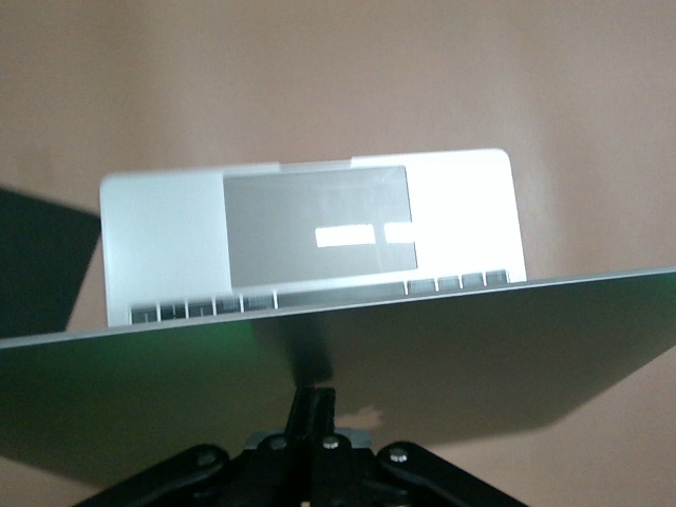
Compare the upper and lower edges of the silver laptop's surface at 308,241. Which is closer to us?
The lower edge
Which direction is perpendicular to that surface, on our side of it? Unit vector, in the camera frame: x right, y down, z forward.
(0.10, -0.12, -0.99)
